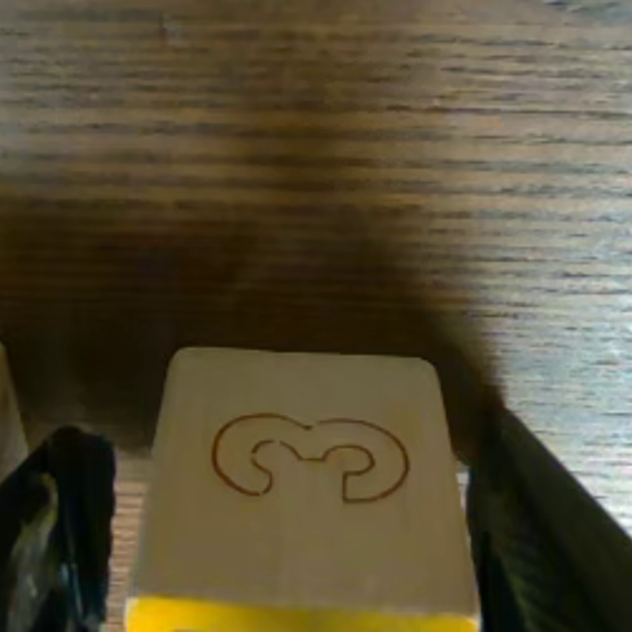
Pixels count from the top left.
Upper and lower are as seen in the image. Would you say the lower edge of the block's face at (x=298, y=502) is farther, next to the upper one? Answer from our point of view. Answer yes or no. No.
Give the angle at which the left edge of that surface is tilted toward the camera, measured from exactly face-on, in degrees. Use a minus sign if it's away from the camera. 3
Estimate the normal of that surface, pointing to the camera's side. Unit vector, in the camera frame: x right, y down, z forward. [0.06, -0.72, -0.69]
